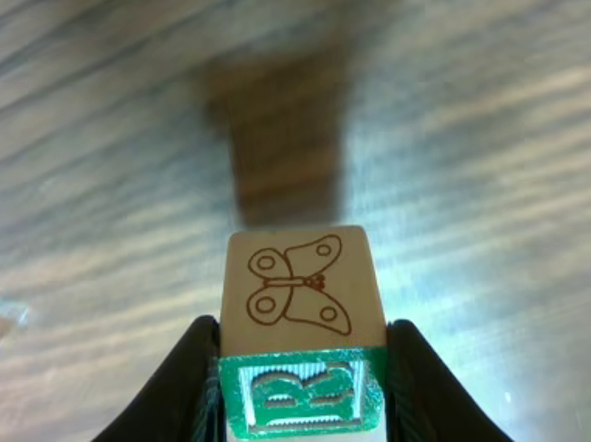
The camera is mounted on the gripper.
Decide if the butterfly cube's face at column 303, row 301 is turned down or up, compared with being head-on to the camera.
Up
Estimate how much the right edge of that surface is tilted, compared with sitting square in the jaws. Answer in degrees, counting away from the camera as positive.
-1
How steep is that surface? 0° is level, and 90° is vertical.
89 deg
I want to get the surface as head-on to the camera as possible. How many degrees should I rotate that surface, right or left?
Turn it 3 deg right
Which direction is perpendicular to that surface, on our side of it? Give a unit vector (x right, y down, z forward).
(-0.05, -0.74, -0.67)
